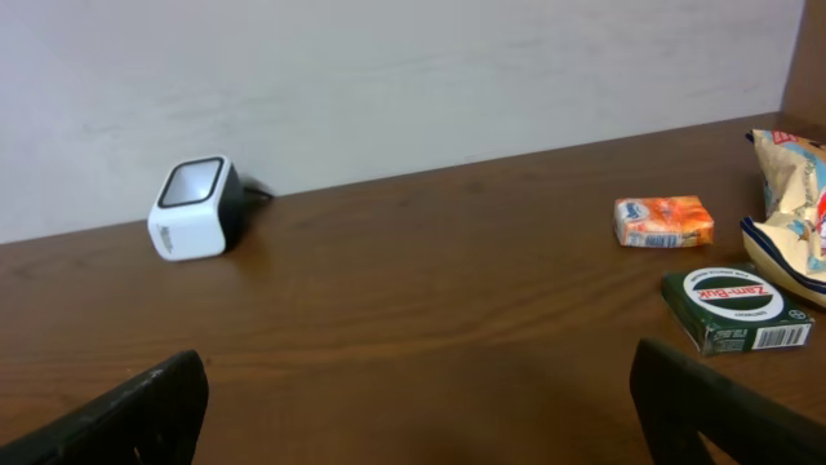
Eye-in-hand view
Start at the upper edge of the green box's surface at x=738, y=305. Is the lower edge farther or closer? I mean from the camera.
Closer.
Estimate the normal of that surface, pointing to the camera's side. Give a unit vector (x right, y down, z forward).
(-0.16, -0.84, -0.52)
